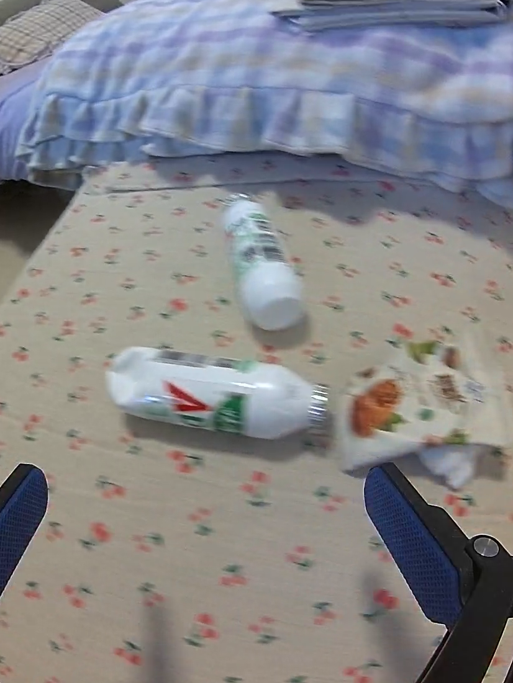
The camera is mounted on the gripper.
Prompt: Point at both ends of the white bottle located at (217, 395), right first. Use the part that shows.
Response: (329, 413) and (106, 375)

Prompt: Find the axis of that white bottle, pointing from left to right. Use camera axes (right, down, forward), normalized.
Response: [0.98, 0.13, -0.16]

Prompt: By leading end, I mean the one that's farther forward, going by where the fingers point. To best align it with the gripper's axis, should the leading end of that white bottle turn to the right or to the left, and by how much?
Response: Turn it right by 72 deg.

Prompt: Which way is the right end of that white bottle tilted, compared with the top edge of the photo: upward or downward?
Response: Down.

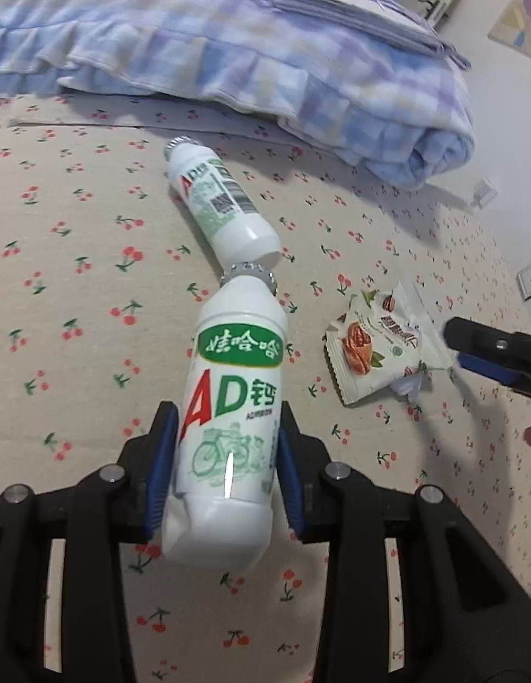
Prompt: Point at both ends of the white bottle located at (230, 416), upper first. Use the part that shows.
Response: (248, 263) and (211, 567)

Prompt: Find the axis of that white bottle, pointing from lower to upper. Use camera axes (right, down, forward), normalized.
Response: [0.05, -0.83, 0.56]

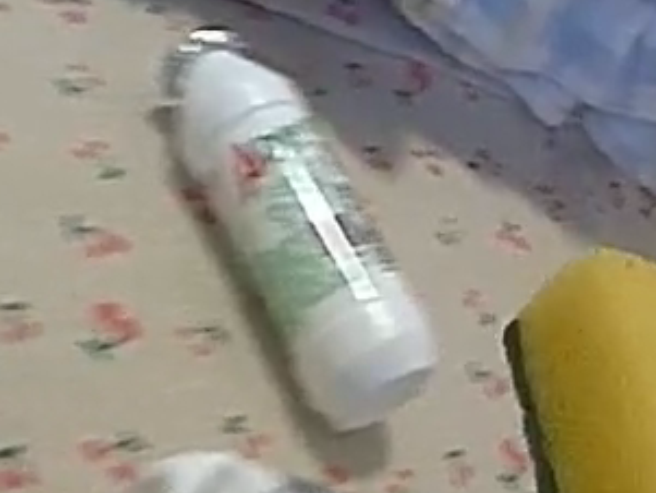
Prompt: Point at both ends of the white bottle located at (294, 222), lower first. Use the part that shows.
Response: (390, 414) and (187, 35)

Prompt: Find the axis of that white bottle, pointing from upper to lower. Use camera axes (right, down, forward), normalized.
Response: [0.47, 0.81, -0.36]

